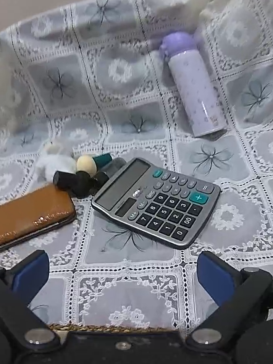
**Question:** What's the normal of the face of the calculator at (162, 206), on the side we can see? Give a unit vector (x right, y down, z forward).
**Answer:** x=-0.13, y=-0.74, z=-0.66

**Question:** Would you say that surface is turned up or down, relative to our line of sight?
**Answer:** Up

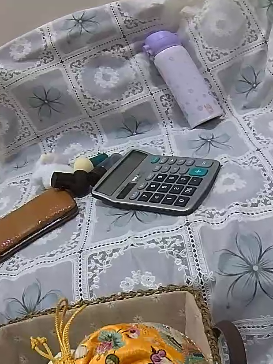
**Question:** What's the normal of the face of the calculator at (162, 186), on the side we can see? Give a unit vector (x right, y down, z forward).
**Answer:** x=-0.26, y=-0.81, z=-0.53

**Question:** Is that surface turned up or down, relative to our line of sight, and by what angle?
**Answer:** Up by 55 degrees

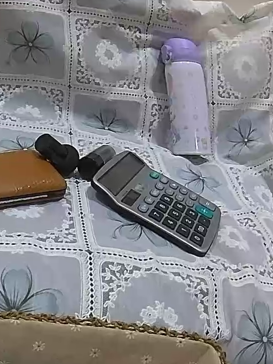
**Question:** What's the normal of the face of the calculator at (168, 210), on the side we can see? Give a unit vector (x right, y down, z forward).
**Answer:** x=0.34, y=-0.81, z=-0.49

